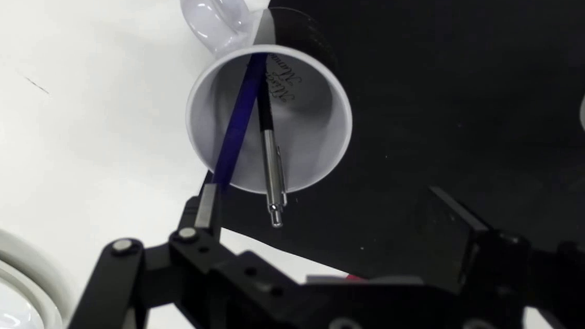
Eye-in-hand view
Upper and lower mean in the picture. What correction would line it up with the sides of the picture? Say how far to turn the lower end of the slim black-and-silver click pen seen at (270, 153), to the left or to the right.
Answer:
Turn it 8 degrees left.
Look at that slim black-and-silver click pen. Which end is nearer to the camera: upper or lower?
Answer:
Lower.
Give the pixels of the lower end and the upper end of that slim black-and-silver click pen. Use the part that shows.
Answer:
(280, 227) and (260, 80)
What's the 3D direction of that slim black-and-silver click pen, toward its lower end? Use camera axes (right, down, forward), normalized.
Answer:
[0.14, 0.91, -0.38]
